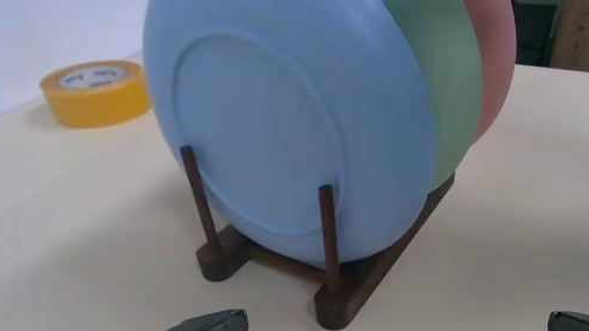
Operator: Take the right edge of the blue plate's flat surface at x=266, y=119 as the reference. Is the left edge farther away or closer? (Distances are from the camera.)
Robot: Farther away
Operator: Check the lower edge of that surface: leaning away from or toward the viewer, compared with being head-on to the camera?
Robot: Away
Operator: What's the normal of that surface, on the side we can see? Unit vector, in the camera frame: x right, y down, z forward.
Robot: [-0.56, 0.47, -0.68]
